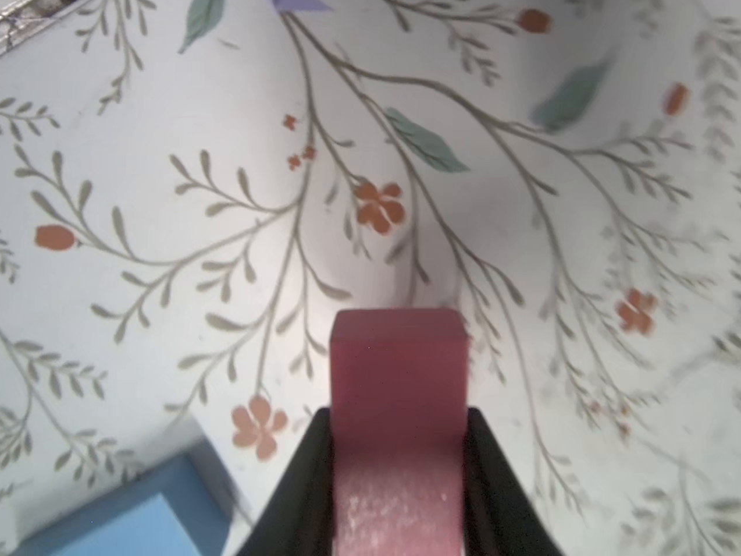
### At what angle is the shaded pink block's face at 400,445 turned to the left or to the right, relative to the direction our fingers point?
1° right

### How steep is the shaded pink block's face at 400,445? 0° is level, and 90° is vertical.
3°

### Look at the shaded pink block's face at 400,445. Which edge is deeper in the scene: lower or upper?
lower

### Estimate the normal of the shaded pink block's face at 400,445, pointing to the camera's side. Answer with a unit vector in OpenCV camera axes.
(-0.05, 0.25, -0.97)

